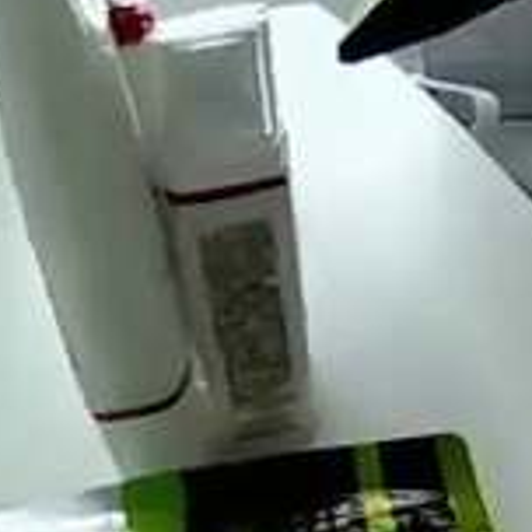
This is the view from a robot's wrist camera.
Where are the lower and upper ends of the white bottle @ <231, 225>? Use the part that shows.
<267, 443> and <201, 13>

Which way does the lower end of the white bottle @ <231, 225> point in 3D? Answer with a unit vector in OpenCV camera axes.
x=0.14, y=0.92, z=0.36

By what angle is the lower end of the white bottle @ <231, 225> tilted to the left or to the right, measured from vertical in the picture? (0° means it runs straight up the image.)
9° to the right

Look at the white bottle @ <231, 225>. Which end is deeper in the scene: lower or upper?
the lower end

